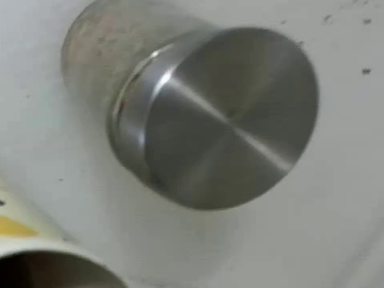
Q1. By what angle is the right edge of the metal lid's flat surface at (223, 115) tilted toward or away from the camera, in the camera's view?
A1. away by 22°

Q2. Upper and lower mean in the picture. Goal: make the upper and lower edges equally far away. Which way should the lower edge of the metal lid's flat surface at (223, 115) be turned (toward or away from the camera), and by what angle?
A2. turn it away from the camera by 2°

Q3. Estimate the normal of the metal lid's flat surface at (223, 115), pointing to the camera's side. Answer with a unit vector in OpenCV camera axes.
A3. (0.34, 0.01, -0.94)

